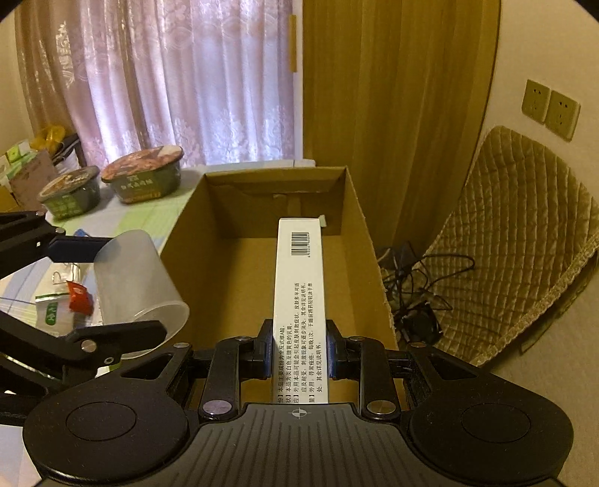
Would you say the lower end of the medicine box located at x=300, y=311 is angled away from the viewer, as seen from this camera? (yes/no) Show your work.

Ends: lower x=300, y=403; upper x=300, y=218
Axis, upper to lower (right, down, forward): x=0.00, y=0.79, z=-0.61
Result: no

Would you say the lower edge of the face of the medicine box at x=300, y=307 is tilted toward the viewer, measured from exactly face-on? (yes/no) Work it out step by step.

Normal (right, down, forward): x=-0.01, y=-0.61, z=-0.79
Result: yes

